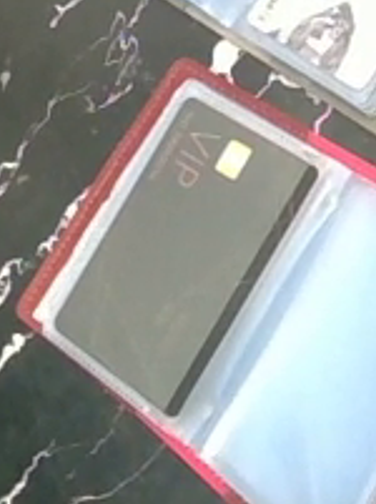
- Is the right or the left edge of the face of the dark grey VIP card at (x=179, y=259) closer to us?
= the right edge
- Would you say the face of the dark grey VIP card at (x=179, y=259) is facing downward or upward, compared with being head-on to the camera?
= upward
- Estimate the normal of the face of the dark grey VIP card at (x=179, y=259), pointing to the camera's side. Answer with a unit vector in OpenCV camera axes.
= x=-0.46, y=-0.18, z=-0.87
